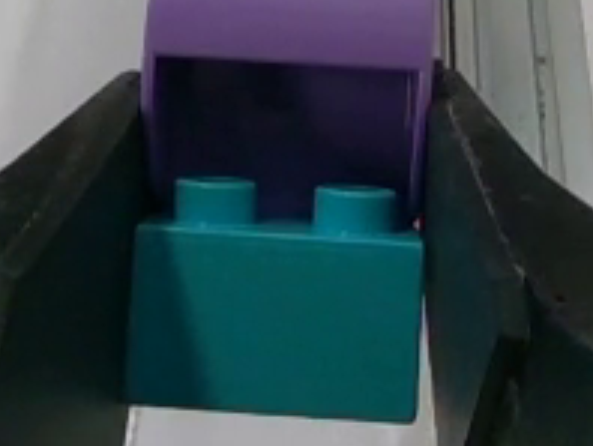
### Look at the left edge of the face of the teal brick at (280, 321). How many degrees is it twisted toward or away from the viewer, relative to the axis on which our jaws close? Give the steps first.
Normal (right, down, forward): [-0.05, 0.28, -0.96]
Line between the fingertips: [1.00, 0.01, -0.04]
Result: 1 deg away.

